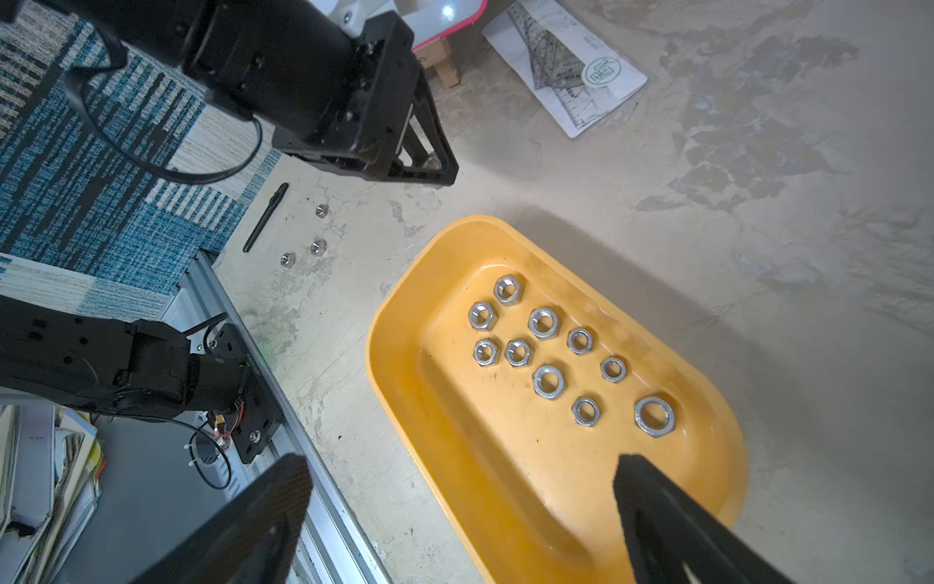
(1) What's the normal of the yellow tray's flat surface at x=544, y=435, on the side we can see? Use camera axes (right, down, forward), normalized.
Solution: [-0.44, -0.28, -0.85]
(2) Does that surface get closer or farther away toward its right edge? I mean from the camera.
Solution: closer
